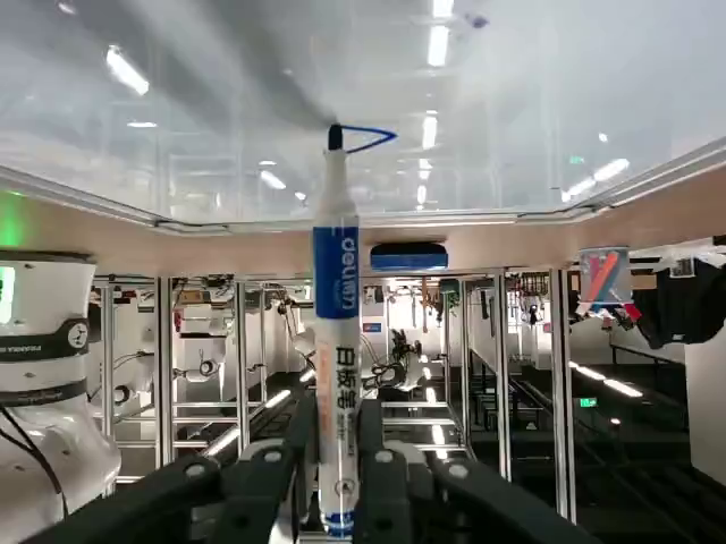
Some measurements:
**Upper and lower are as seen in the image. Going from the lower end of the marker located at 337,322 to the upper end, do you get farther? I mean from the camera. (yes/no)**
no

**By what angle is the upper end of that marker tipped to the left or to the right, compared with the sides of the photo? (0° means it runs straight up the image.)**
0 degrees

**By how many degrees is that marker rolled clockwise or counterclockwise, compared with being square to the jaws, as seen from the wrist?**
clockwise by 1 degree

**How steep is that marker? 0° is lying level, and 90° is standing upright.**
80 degrees

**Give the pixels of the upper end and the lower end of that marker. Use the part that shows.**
337,125 and 337,536

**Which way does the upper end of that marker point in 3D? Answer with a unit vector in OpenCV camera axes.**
(0.01, -0.99, -0.15)

